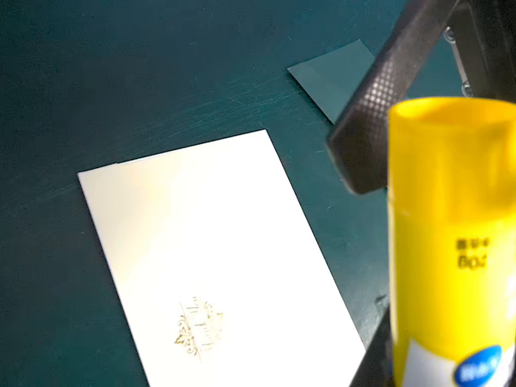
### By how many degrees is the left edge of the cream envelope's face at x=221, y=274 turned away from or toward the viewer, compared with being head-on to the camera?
7° toward

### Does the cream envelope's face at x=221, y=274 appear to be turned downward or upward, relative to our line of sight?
up

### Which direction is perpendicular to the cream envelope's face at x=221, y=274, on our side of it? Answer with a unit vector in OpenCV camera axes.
(0.19, -0.33, -0.93)

